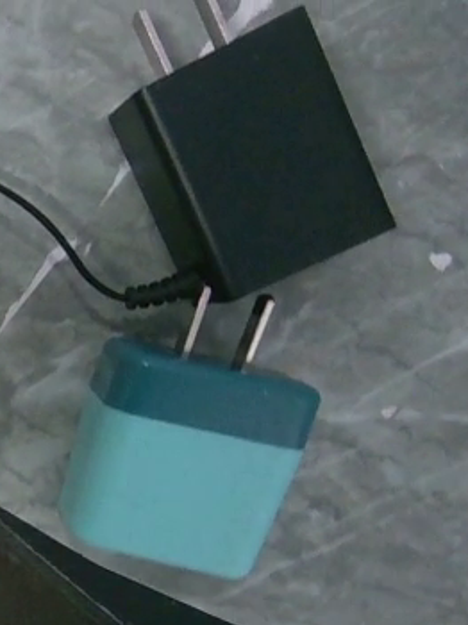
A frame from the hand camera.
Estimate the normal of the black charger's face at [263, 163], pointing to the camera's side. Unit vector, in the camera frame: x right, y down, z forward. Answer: x=0.36, y=0.02, z=-0.93
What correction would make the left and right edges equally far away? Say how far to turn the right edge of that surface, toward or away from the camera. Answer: turn it 23° toward the camera
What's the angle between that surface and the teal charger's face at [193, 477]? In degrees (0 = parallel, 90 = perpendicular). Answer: 9°
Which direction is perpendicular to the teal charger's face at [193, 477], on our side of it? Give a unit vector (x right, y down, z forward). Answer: x=0.31, y=0.17, z=-0.93
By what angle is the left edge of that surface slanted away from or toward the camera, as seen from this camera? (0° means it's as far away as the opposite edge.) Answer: 16° toward the camera
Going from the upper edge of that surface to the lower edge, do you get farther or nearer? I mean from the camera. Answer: farther
